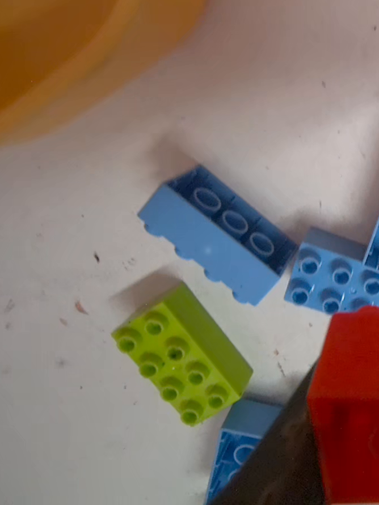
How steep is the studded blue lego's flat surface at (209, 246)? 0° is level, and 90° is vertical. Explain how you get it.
Normal (right, down, forward): (-0.44, 0.42, -0.79)
Up: (-0.45, 0.41, -0.79)
Result: 0 deg.
